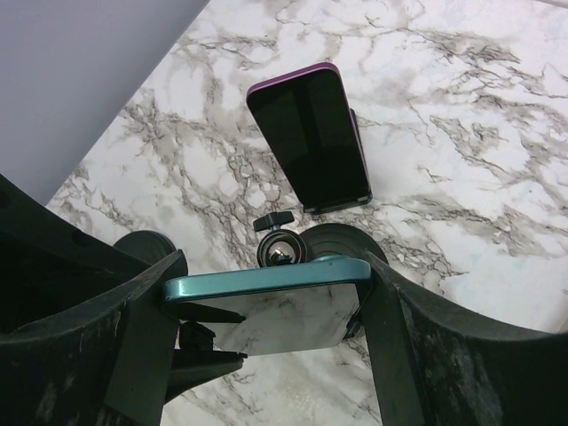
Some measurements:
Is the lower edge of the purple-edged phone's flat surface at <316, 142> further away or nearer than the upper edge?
further away

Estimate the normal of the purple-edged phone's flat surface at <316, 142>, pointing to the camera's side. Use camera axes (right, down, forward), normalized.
[0.01, 0.81, -0.58]

